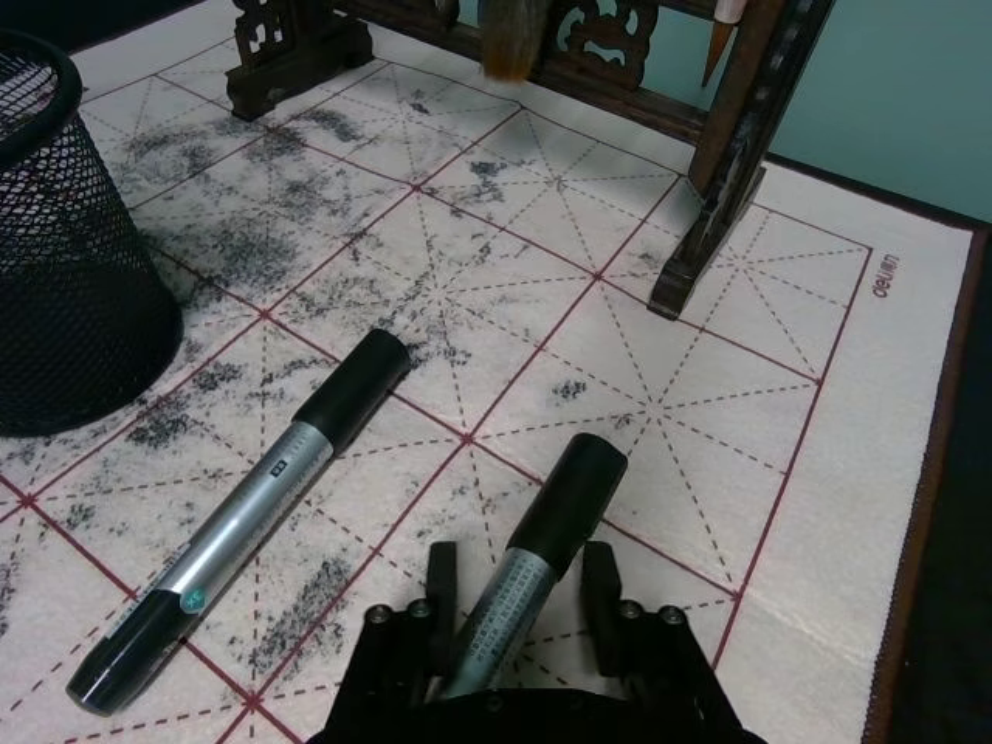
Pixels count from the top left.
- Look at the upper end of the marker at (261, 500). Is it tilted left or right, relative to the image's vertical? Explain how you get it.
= Ends: upper (396, 339); lower (86, 709)
Result: right
